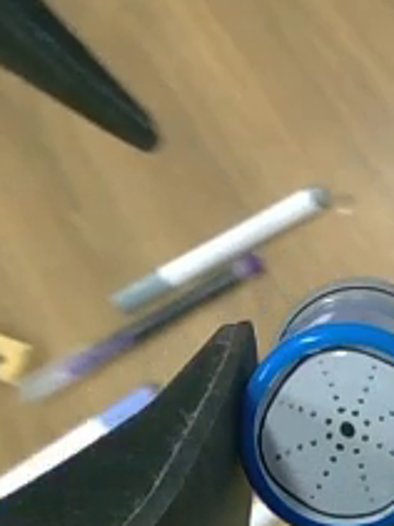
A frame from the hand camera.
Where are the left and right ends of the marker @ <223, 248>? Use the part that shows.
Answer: <114, 306> and <328, 192>
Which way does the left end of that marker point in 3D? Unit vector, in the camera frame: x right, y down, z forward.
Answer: x=-0.85, y=0.46, z=0.25
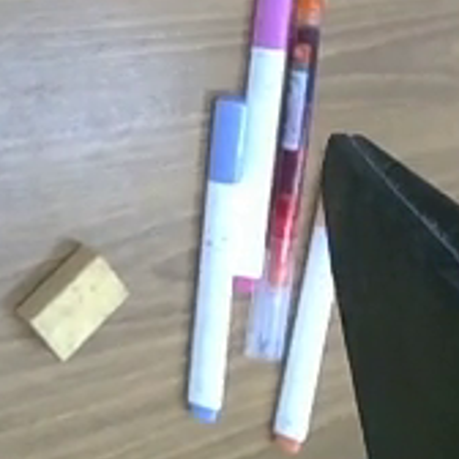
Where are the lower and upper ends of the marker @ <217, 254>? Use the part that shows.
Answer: <202, 421> and <231, 96>
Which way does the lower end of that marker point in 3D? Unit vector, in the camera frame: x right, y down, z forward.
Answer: x=-0.09, y=0.95, z=0.31
